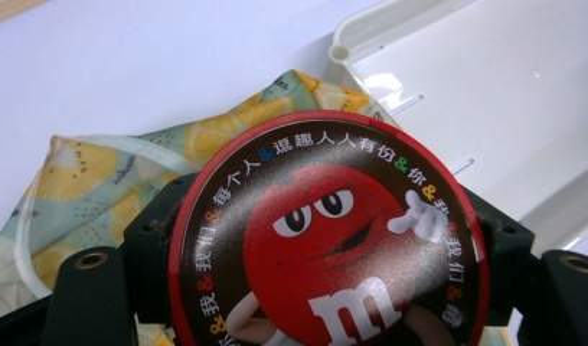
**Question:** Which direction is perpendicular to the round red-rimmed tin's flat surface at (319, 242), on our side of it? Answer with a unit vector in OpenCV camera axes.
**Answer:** x=0.08, y=-0.17, z=-0.98

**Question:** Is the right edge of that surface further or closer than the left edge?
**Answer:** Further.

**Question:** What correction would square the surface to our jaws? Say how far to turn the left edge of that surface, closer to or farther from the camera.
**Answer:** Turn it farther from the camera by 3 degrees.

